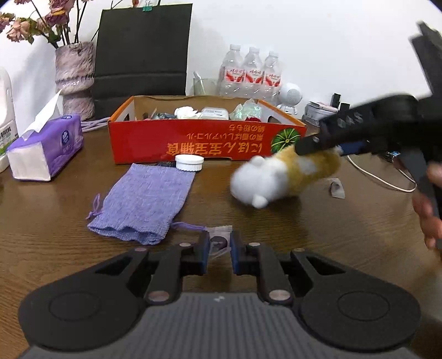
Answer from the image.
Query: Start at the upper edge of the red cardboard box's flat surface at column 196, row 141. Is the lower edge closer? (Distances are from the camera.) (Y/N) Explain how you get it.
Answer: Normal (right, down, forward): [0.22, 0.54, -0.81]
Result: N
